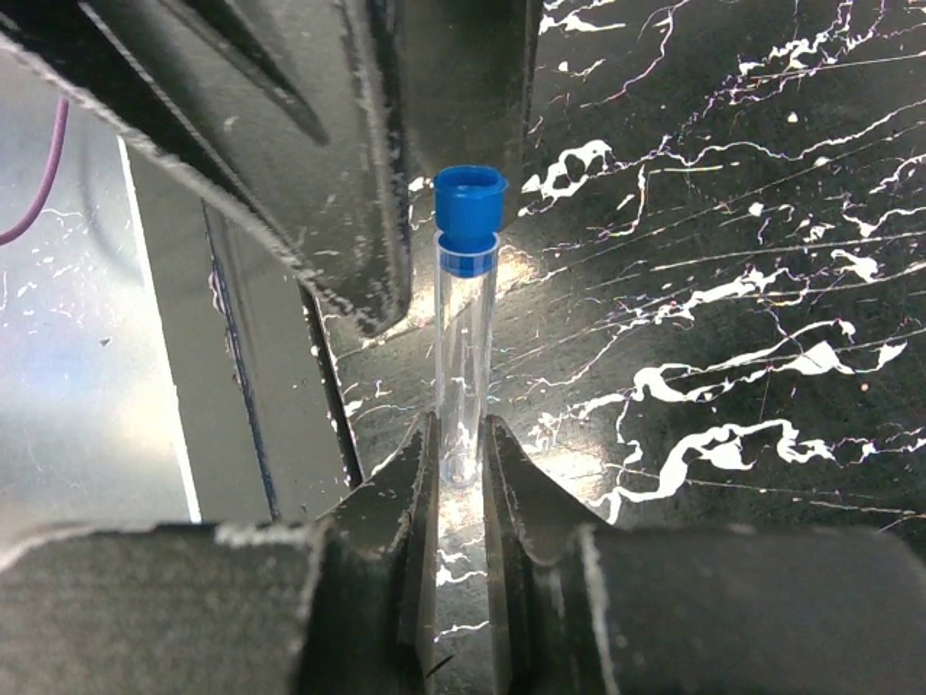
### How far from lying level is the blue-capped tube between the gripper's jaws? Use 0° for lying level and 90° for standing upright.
48 degrees

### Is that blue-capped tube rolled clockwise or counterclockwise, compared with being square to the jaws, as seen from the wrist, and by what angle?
CW by 2 degrees

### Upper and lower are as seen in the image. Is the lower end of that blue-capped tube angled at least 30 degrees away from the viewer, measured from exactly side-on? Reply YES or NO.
YES

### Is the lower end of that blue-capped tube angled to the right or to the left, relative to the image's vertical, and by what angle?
left by 1 degree

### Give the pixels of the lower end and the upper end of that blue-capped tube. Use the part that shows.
(461, 484) and (468, 166)

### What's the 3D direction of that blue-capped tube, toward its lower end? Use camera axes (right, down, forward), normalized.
x=-0.01, y=0.69, z=0.72

